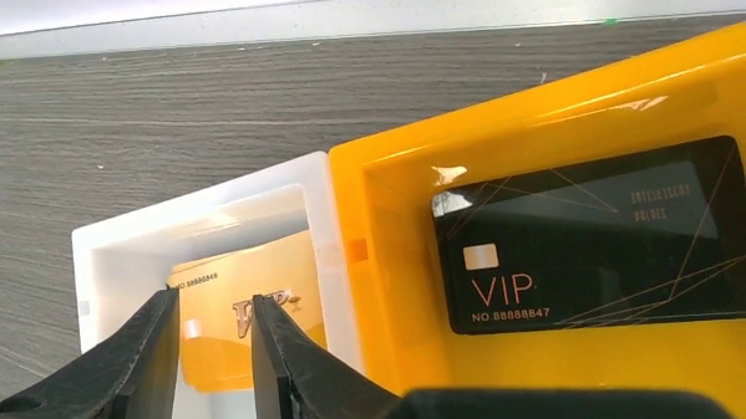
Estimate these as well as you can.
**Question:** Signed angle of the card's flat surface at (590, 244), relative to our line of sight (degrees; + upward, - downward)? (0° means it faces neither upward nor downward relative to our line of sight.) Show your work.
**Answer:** Normal (right, down, forward): (-0.26, -0.12, -0.96)
Result: 3

